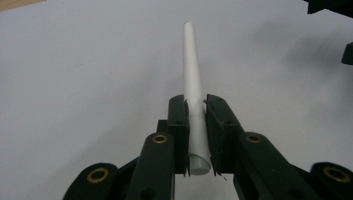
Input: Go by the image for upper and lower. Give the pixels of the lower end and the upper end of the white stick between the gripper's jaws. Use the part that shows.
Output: 202,174 and 187,22
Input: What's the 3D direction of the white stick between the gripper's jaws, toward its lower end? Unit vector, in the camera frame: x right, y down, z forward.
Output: (0.01, 0.79, -0.61)
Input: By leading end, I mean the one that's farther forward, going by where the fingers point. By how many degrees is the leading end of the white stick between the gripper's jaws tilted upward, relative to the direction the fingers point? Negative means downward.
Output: 35
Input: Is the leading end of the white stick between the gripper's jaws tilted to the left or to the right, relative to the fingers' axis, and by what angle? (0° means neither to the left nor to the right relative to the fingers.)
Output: 1° left
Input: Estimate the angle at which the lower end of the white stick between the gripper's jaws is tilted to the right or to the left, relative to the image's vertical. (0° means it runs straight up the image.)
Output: 5° right
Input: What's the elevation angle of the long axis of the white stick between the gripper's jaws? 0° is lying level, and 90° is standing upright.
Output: 1°
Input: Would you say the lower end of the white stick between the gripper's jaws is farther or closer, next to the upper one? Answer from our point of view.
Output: Closer
